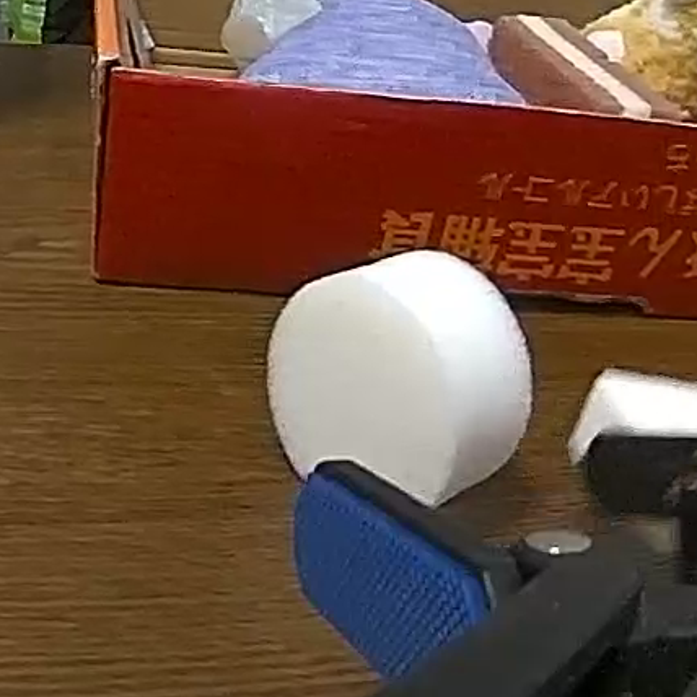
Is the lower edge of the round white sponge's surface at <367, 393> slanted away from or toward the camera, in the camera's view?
away
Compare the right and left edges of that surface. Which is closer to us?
right
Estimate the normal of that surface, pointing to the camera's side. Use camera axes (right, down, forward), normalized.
(-0.63, 0.24, -0.74)
